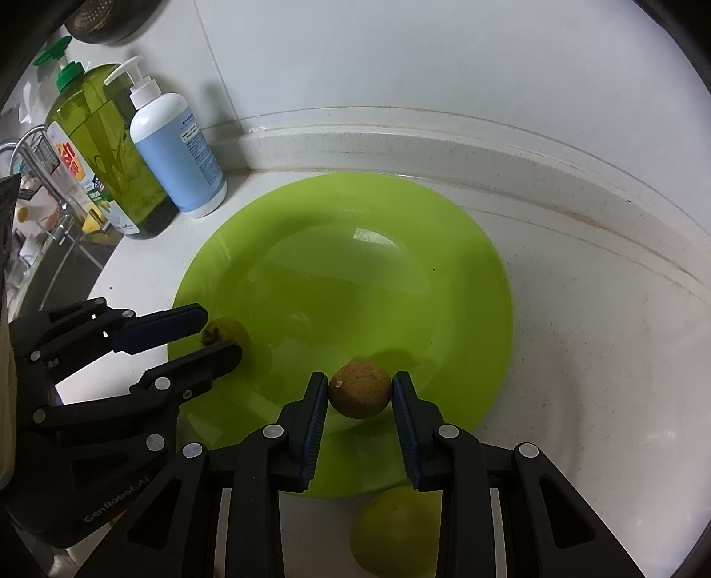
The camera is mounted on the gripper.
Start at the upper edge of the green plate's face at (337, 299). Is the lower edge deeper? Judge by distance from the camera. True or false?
False.

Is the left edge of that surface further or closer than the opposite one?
Further.

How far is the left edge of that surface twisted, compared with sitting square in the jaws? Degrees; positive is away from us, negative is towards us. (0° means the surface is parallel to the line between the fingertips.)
7

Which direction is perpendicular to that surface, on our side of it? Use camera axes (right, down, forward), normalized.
(-0.13, -0.49, -0.86)

